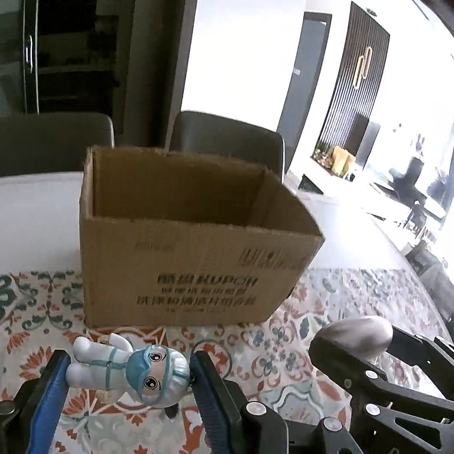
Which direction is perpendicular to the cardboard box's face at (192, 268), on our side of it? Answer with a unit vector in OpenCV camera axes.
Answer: x=0.29, y=0.62, z=-0.73
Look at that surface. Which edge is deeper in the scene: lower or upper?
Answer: lower
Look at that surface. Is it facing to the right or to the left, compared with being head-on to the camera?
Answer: right
